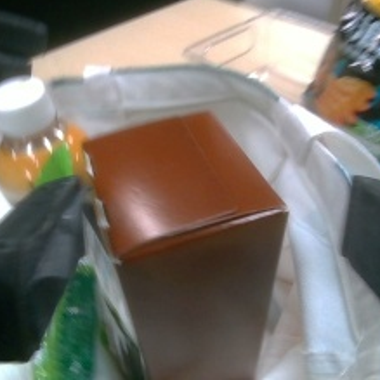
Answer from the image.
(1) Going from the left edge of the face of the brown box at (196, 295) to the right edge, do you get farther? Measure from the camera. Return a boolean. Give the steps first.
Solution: Normal (right, down, forward): [0.32, 0.61, -0.72]
Result: true
